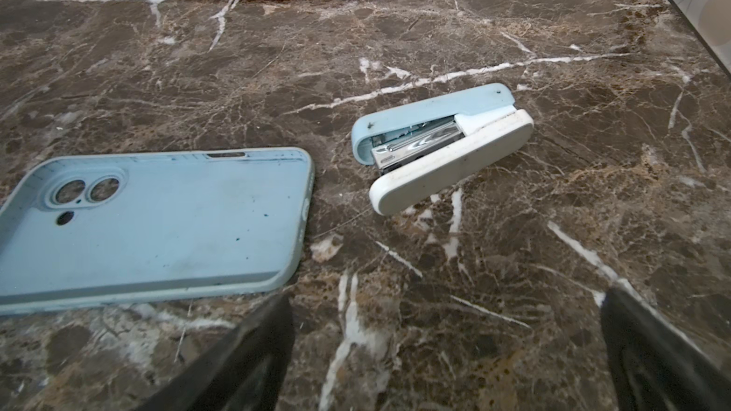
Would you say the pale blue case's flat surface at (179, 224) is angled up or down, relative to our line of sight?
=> Up
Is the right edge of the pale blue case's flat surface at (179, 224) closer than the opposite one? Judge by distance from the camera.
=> Yes
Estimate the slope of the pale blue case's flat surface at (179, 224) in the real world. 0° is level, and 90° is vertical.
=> 2 deg
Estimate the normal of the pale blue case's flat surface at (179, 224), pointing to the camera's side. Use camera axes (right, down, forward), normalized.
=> [-0.19, -0.40, -0.90]
